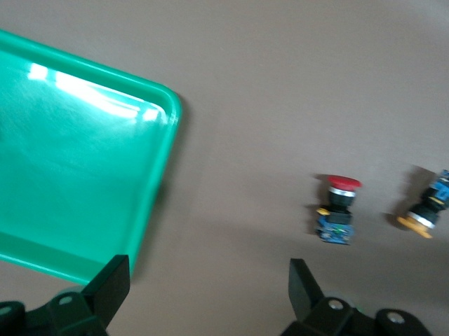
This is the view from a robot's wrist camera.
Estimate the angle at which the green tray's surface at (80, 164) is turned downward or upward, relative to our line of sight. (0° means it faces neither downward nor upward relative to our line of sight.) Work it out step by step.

Normal (right, down, forward): x=0.01, y=0.10, z=-1.00
Result: Down by 6 degrees.

